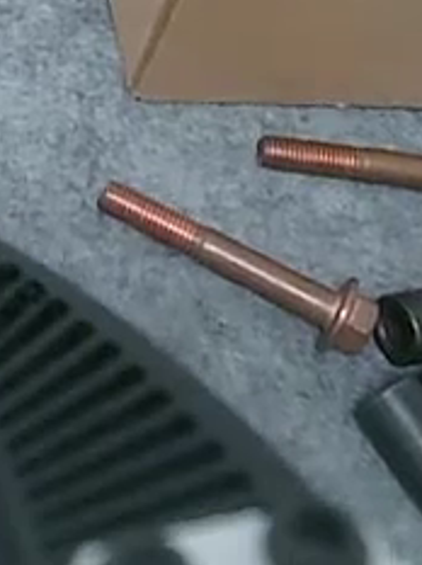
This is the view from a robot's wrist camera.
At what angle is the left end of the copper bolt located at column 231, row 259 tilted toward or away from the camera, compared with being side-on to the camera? 1° toward the camera.
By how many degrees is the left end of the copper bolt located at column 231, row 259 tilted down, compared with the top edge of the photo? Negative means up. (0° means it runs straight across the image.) -27
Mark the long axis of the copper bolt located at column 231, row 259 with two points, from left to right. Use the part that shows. column 101, row 192 and column 372, row 332
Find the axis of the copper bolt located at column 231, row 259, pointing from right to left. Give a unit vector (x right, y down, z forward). (-0.89, -0.45, -0.01)
